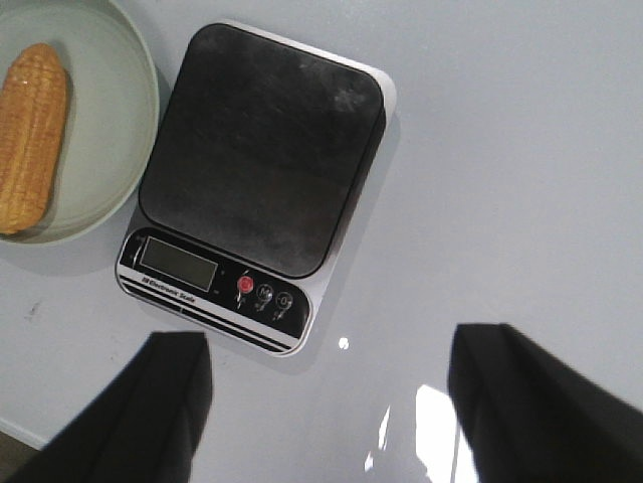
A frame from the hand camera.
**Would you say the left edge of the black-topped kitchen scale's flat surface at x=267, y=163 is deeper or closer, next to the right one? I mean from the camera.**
deeper

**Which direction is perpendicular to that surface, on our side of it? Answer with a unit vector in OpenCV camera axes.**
[-0.15, 0.02, -0.99]

